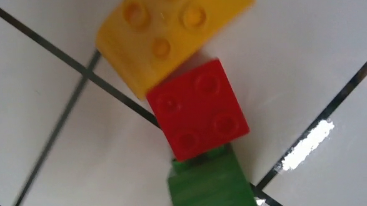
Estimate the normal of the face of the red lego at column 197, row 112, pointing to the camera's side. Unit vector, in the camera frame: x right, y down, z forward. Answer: [-0.05, 0.02, -1.00]
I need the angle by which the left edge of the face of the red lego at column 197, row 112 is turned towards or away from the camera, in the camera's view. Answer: 0 deg.
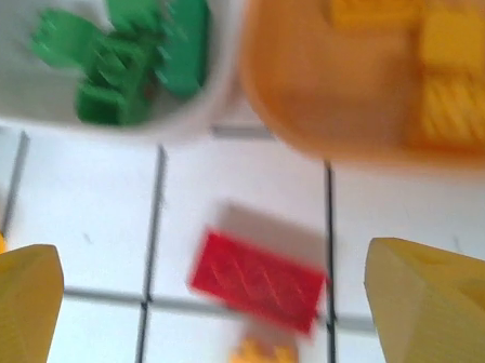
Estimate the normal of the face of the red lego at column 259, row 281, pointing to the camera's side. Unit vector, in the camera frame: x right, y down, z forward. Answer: [-0.14, -0.10, -0.98]
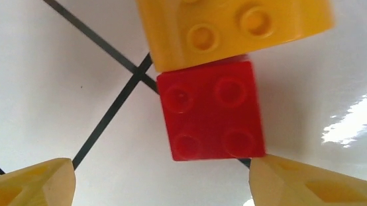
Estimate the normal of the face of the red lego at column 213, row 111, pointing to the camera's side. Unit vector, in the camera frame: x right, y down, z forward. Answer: [-0.19, 0.26, -0.94]
